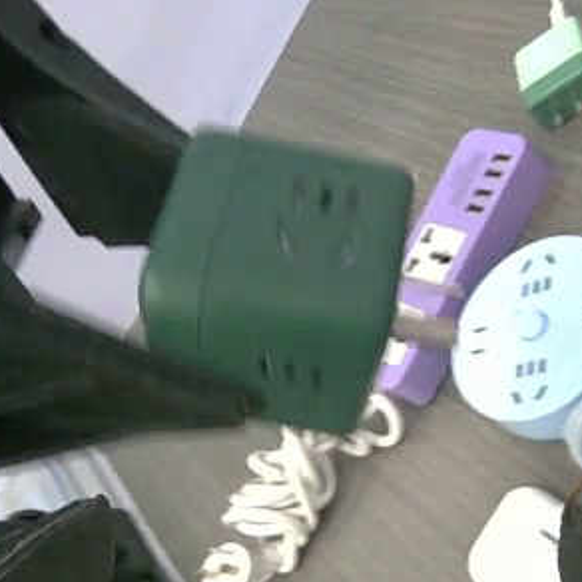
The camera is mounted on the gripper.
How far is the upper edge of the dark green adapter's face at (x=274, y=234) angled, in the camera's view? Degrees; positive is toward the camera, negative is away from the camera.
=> -39
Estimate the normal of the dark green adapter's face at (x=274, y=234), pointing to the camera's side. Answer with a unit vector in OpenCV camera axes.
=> (0.04, -0.57, -0.82)
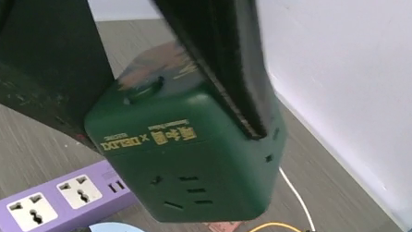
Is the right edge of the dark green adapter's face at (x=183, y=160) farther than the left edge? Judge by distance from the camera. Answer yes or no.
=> No.
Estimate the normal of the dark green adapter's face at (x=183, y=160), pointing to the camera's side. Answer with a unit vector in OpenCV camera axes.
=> (-0.26, 0.58, -0.77)
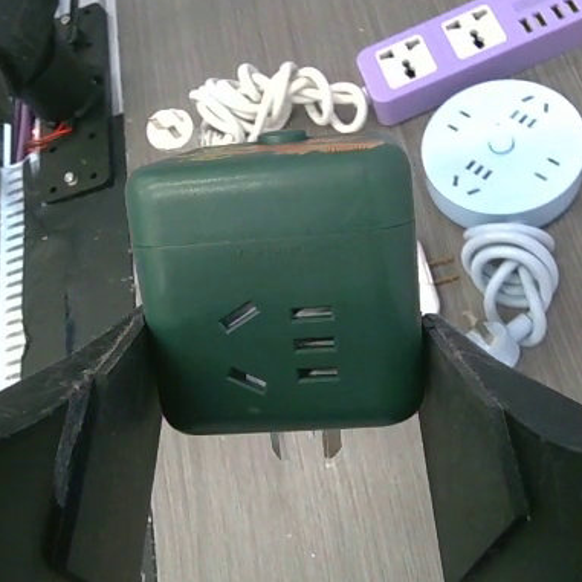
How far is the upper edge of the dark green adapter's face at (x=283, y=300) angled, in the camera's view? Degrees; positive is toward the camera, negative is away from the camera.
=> 17
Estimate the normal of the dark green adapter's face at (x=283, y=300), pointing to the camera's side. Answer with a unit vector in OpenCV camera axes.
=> (-0.07, 0.28, -0.96)
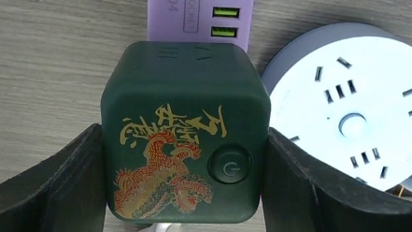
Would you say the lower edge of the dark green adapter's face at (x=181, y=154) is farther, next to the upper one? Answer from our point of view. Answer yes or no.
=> Yes.
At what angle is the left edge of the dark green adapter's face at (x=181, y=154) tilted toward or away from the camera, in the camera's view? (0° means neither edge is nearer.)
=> 0°.
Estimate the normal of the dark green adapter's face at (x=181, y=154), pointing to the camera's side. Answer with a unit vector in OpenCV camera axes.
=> (0.06, 0.39, -0.92)
